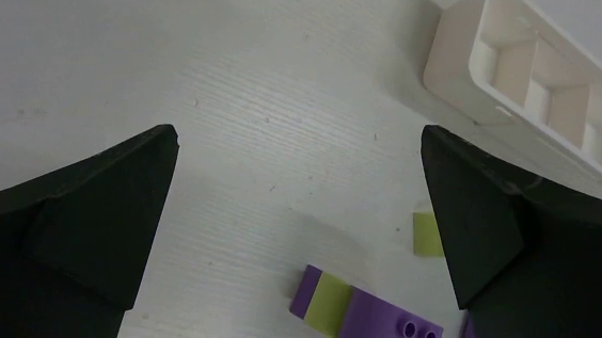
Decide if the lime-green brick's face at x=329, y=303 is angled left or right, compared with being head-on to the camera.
Left
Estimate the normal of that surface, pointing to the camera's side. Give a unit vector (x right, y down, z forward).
[-0.64, -0.40, -0.65]
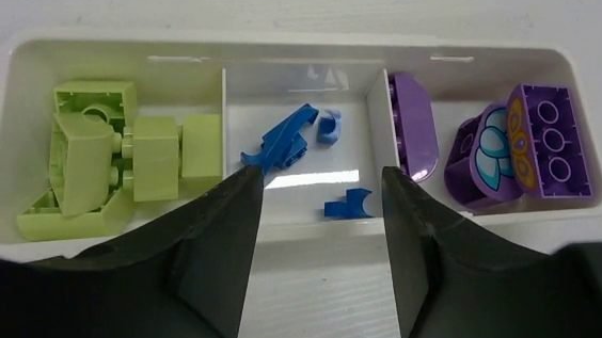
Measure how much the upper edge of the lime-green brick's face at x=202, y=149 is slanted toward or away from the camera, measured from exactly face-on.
16 degrees away
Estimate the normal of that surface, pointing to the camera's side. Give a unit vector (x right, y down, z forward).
[0.06, -0.23, -0.97]
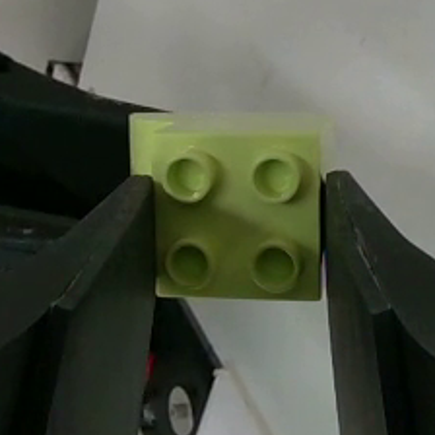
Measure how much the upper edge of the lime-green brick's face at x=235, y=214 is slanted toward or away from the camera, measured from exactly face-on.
12 degrees toward
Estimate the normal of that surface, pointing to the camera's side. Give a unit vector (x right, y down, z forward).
[-0.14, 0.21, -0.97]
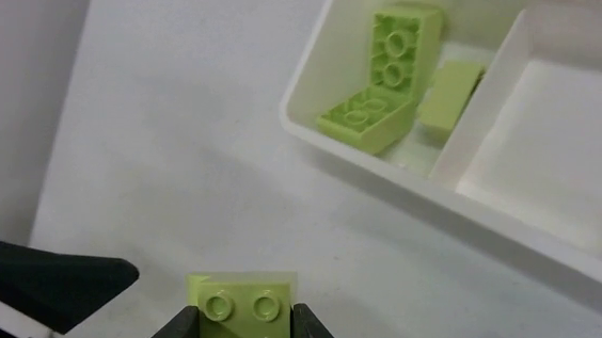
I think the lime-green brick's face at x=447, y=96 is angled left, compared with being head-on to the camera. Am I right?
Yes
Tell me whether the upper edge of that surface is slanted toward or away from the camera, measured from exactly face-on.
Away
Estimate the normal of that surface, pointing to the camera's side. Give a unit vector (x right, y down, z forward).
[-0.56, -0.22, -0.80]
